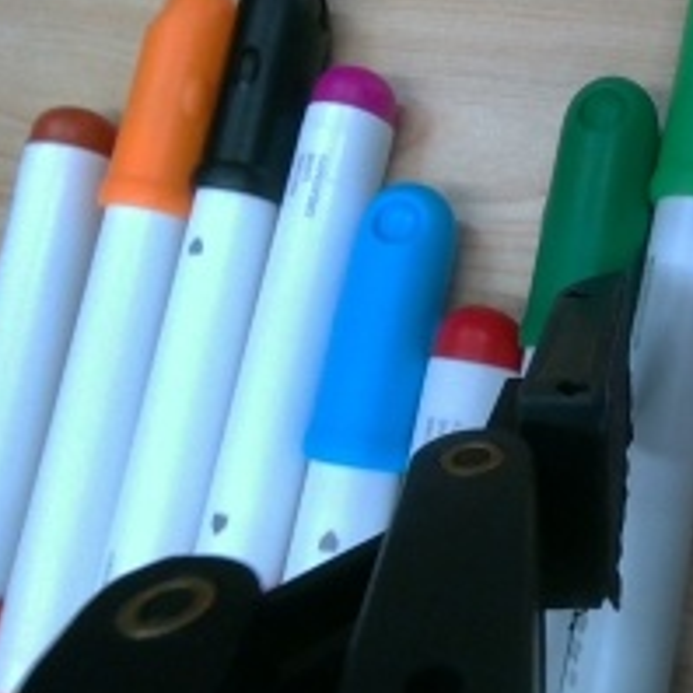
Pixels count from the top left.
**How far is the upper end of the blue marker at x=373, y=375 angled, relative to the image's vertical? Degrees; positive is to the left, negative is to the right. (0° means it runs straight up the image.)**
-12

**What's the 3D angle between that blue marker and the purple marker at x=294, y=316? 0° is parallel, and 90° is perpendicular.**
1 deg

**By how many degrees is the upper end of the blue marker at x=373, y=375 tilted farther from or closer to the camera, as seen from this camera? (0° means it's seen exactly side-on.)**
3 deg farther from the camera

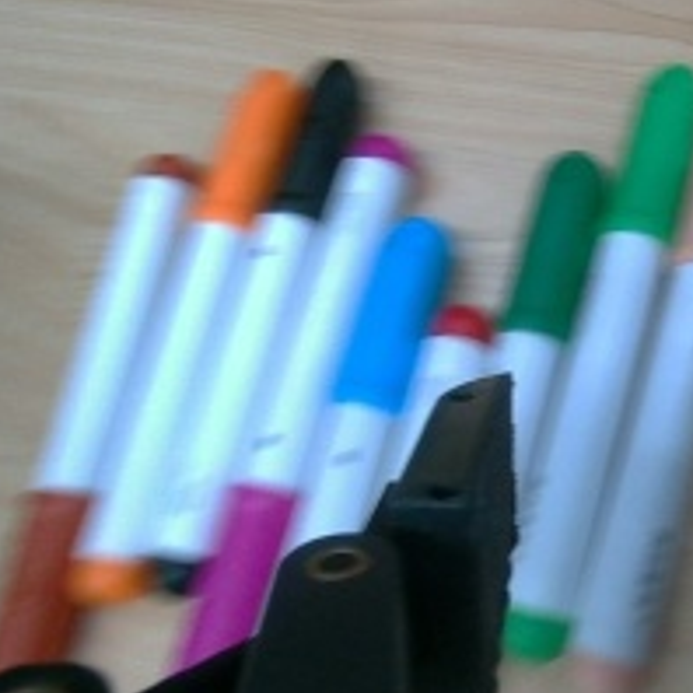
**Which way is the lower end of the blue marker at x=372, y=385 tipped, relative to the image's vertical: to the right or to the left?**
to the left

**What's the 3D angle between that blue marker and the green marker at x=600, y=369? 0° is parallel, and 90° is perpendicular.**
2 deg

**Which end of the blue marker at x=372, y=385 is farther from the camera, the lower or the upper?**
the upper end

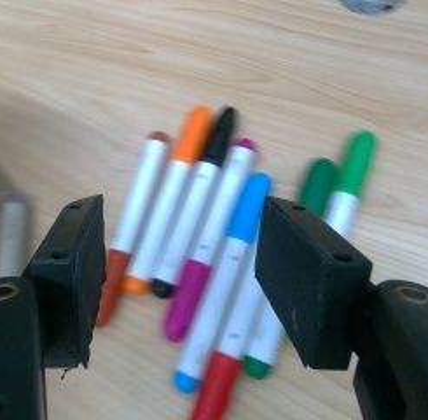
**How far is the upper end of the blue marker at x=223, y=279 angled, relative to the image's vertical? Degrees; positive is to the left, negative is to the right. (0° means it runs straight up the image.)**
-21

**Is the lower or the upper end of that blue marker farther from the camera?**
the upper end

